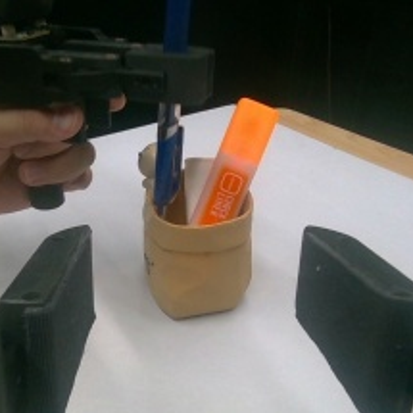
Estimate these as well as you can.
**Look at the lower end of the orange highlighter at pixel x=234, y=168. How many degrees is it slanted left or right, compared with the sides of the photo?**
Left by 22 degrees.

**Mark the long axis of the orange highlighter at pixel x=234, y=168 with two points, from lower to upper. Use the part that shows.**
x=209, y=230 and x=260, y=102

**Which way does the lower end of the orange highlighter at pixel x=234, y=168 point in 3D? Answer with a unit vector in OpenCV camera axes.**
[-0.37, 0.93, -0.05]

